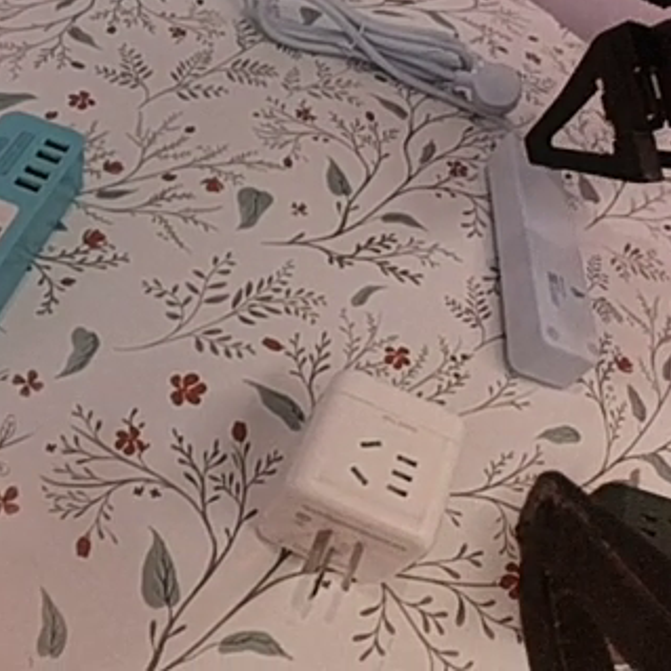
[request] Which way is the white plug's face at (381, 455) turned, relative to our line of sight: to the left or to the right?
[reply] right
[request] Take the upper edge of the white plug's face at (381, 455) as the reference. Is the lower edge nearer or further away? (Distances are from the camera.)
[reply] nearer
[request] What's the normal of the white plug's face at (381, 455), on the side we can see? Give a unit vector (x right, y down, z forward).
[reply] [0.28, -0.54, -0.80]
